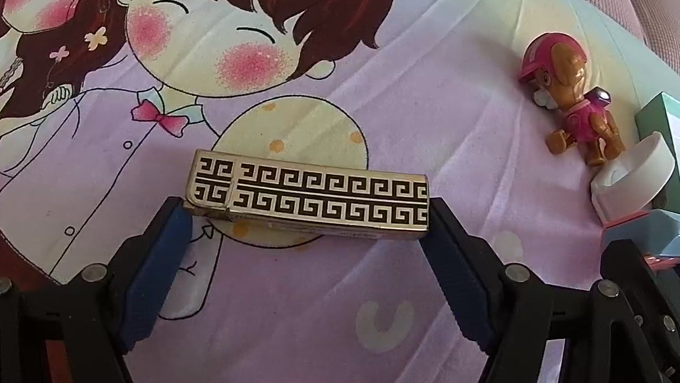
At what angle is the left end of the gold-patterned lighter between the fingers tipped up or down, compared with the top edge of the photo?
8° up.
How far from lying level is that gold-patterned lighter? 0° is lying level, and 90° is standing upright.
5°.
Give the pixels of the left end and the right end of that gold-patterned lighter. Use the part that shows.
x=188, y=178 and x=429, y=211
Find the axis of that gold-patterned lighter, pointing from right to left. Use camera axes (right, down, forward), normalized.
[-0.99, -0.13, -0.08]
